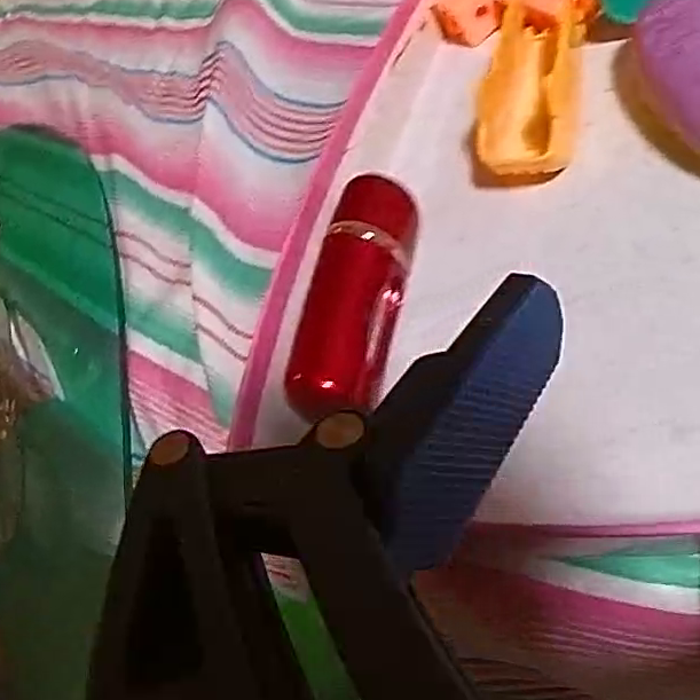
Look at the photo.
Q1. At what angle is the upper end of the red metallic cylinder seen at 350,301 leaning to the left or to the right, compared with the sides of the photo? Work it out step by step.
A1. Ends: upper 392,179; lower 319,426
Result: 16 degrees right

